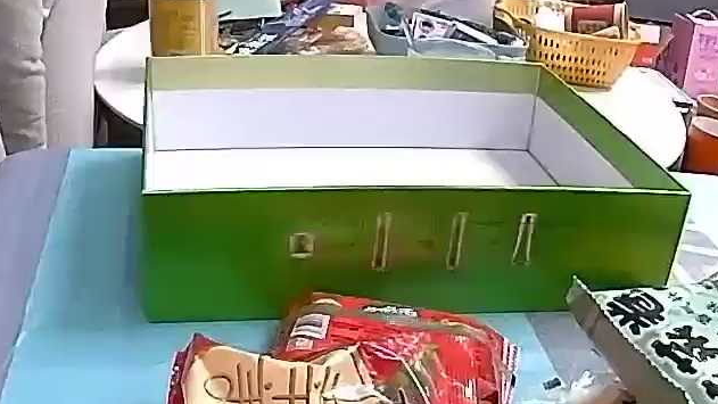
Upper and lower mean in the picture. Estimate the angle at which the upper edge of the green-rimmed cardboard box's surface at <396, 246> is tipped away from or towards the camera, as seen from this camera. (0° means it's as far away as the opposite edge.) 29° towards the camera.
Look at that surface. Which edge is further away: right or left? The right edge.
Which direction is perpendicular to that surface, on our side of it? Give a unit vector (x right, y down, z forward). x=0.20, y=0.43, z=-0.88
